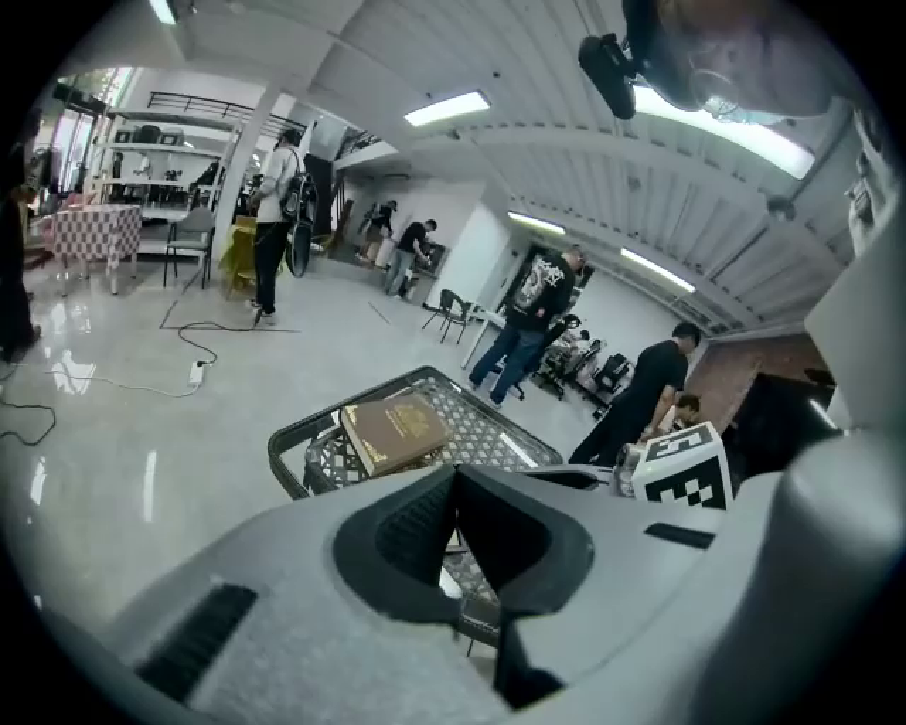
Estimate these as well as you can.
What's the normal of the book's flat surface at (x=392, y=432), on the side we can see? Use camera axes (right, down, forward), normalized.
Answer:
x=0.44, y=-0.81, z=-0.39
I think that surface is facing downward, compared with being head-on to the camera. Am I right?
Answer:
No.
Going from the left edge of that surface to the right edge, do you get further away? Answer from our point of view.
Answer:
Yes.
